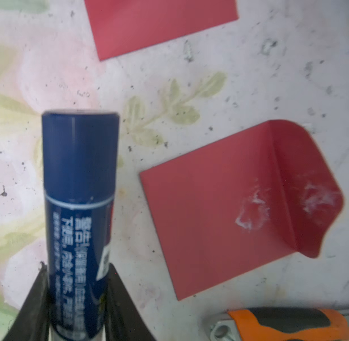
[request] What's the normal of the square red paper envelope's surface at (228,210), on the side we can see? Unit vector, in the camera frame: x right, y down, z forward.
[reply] x=0.50, y=0.12, z=-0.86
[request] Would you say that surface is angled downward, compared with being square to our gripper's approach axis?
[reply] Nope.
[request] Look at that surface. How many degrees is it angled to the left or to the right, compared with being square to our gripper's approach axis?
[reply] 3° right.
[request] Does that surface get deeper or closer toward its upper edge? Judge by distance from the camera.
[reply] Closer.
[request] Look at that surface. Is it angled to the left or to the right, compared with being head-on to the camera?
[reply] Right.
